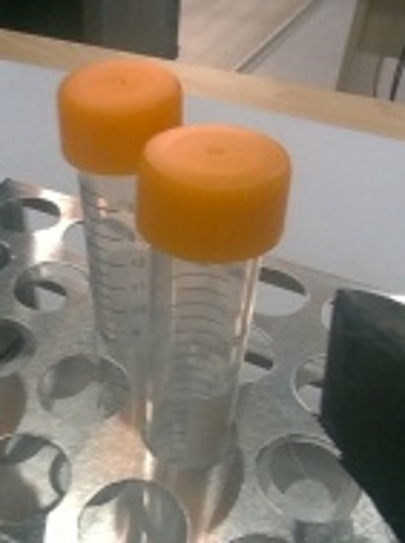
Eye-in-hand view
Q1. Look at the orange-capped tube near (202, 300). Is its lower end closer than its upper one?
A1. No

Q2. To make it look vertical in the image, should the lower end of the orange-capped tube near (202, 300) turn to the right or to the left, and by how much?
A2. Turn it 6° right

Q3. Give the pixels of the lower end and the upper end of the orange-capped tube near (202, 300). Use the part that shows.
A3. (184, 467) and (220, 126)

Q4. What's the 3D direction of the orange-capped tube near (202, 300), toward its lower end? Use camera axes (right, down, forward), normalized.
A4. [-0.07, 0.78, 0.63]

